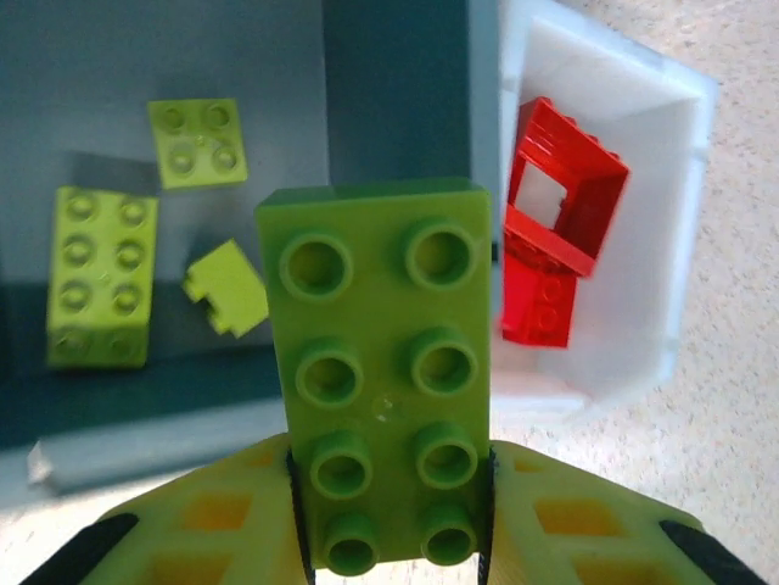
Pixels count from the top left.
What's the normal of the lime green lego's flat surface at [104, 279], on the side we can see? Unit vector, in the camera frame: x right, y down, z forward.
x=0.42, y=0.09, z=-0.90
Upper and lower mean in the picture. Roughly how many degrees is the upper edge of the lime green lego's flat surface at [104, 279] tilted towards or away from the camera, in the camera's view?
4° towards
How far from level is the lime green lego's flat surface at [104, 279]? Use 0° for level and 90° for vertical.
0°
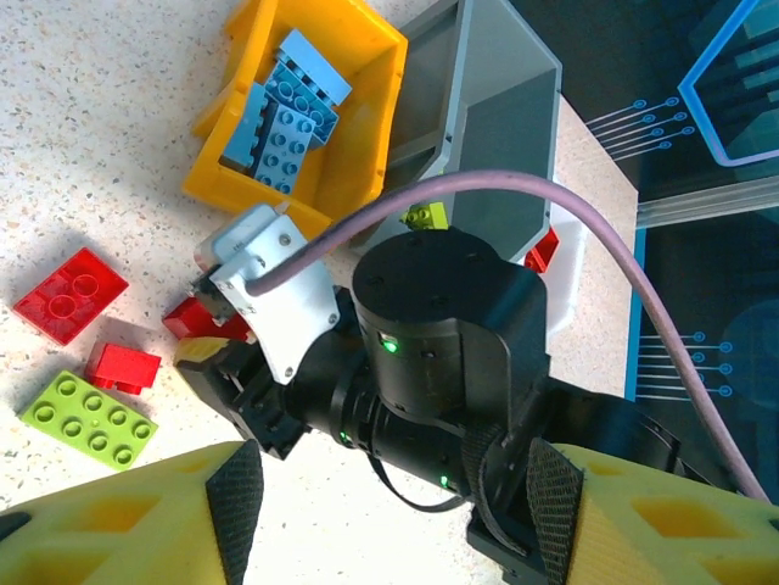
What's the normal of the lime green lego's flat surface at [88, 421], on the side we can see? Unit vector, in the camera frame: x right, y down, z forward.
x=0.66, y=-0.08, z=-0.74
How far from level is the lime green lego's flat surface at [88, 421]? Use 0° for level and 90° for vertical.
1°
